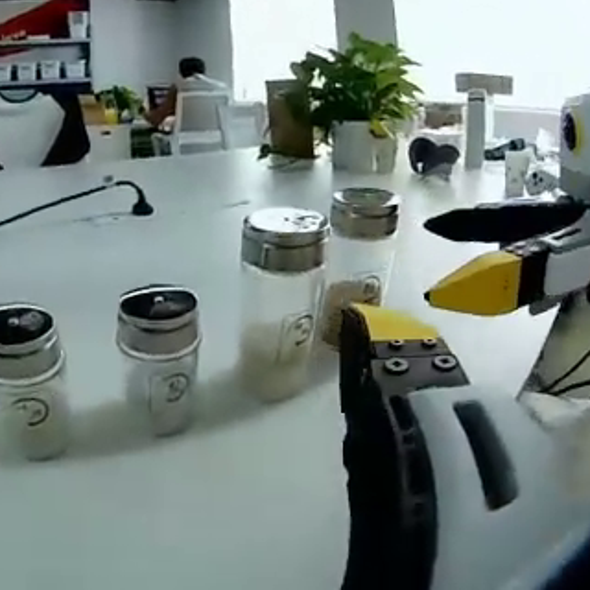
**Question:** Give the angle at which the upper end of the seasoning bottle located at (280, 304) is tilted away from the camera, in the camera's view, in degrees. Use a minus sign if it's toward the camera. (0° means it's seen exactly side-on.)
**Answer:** -31

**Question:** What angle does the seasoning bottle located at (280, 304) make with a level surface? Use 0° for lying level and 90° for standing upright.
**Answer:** 87 degrees.

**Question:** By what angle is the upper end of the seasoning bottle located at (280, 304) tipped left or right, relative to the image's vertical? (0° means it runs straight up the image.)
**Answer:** Right by 5 degrees.

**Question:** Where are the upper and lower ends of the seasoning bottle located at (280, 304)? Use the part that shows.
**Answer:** (285, 207) and (267, 401)

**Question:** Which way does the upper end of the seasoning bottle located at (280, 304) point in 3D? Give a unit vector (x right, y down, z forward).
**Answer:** x=0.06, y=-0.89, z=-0.46

